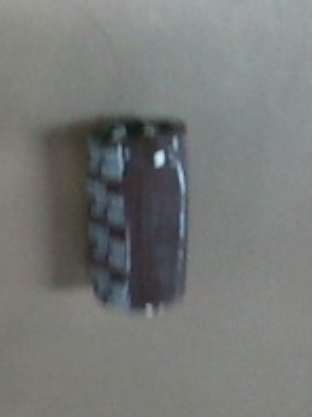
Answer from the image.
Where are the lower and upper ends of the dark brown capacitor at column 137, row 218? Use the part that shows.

column 139, row 315 and column 135, row 118

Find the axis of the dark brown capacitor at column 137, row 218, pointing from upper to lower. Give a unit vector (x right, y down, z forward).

x=0.05, y=0.97, z=0.24

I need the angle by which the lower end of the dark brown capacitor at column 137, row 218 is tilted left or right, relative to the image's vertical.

1° right

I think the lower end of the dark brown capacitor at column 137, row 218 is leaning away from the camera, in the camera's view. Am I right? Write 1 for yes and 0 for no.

1

